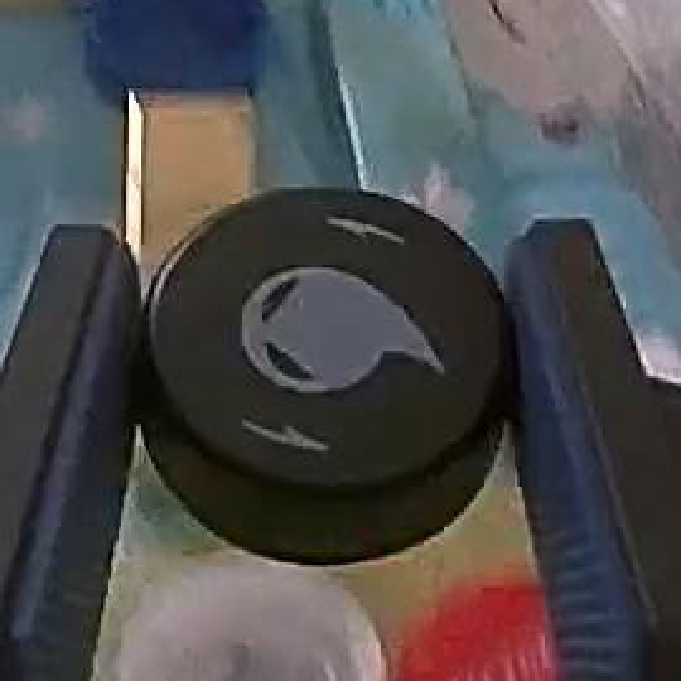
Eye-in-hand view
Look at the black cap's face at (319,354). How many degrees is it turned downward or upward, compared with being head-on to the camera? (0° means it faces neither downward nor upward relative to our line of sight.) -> 25° up
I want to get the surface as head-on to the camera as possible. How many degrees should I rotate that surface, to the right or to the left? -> Turn it 2° left
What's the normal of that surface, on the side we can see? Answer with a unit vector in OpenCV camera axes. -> [0.04, -0.43, -0.90]
